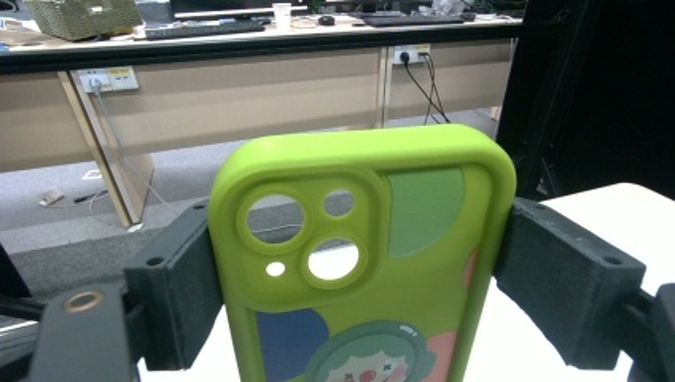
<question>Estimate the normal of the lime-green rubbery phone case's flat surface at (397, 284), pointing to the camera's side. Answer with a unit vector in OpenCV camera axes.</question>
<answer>[0.17, 0.39, -0.90]</answer>
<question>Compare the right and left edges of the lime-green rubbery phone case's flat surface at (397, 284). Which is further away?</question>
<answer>right</answer>
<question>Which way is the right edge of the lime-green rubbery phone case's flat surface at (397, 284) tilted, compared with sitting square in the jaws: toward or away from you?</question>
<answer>away</answer>
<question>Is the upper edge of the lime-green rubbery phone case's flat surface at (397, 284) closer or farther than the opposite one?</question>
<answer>closer</answer>
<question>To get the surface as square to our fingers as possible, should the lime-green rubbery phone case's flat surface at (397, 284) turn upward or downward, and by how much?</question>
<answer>turn it 6 deg up</answer>
